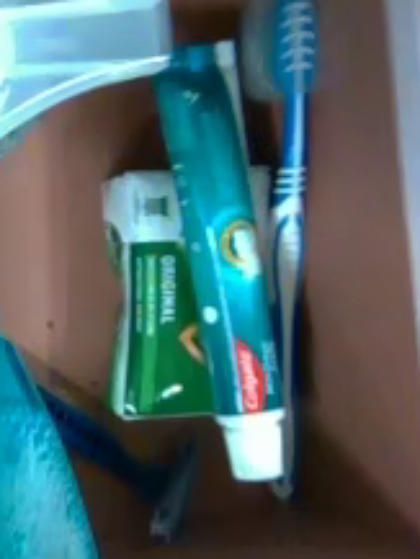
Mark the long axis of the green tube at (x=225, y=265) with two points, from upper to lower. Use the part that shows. (x=185, y=47) and (x=263, y=481)
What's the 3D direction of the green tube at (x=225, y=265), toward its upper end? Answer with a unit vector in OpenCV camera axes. (-0.18, -0.98, 0.02)
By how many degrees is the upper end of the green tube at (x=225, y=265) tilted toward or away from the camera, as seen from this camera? Away by 2 degrees
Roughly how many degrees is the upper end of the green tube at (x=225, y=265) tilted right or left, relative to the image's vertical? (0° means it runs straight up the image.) Left by 10 degrees
